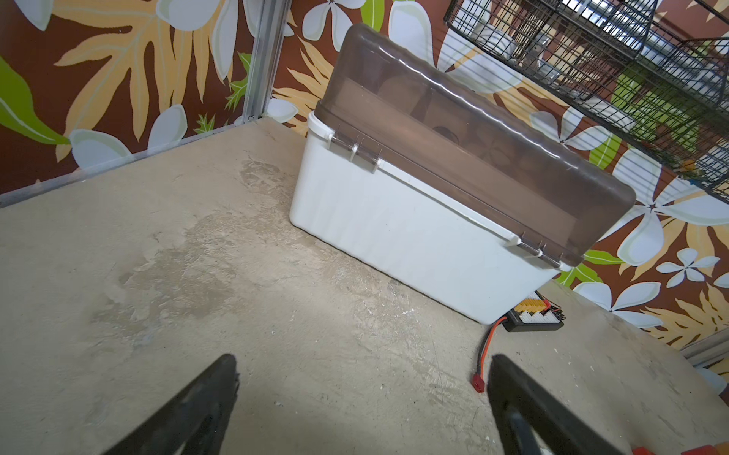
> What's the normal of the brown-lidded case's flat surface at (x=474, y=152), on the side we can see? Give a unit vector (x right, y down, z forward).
(-0.16, 0.43, -0.89)
